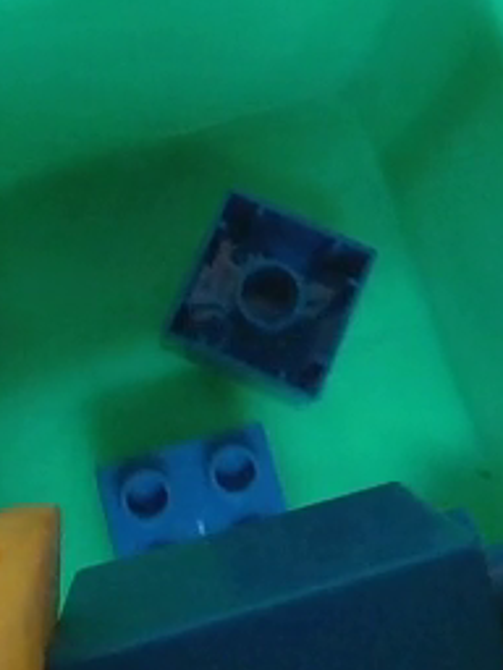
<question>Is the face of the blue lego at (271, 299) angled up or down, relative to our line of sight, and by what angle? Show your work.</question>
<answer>Normal (right, down, forward): x=0.13, y=-0.14, z=-0.98
Result: up by 10 degrees</answer>
